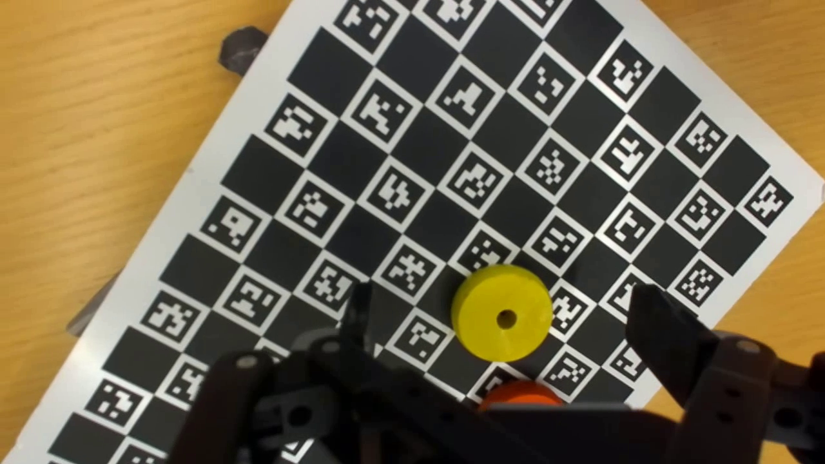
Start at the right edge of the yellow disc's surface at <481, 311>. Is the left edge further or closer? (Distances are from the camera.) Closer
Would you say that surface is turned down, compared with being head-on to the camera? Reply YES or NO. YES
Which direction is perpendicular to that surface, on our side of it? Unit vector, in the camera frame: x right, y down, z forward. x=0.10, y=0.26, z=-0.96
